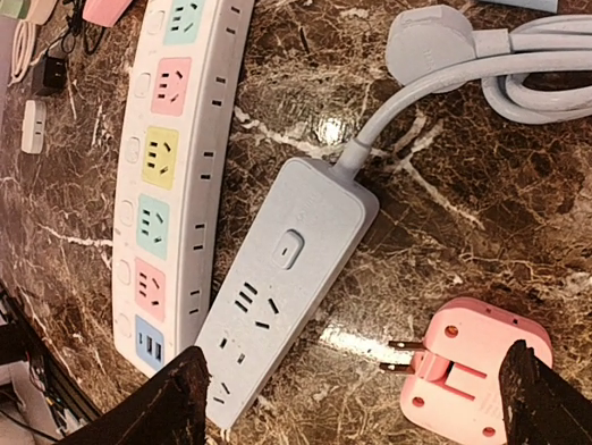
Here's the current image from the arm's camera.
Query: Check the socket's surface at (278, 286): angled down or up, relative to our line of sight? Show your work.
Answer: Normal (right, down, forward): [-0.47, 0.17, -0.87]
Result: down
